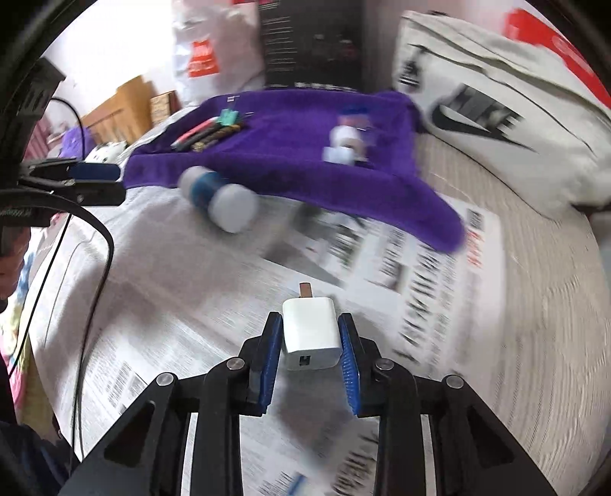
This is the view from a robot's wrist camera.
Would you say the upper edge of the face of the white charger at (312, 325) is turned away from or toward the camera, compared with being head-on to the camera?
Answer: Away
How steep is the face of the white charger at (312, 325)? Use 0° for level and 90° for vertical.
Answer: 4°
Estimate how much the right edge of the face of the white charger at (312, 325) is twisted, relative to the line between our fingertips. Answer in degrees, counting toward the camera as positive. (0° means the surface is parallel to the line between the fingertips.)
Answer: 1
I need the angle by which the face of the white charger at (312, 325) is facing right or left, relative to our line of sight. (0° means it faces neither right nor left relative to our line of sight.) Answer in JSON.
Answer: {"direction": "none", "degrees": 0}
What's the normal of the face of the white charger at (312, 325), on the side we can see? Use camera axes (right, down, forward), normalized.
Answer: [-0.03, -0.66, -0.75]
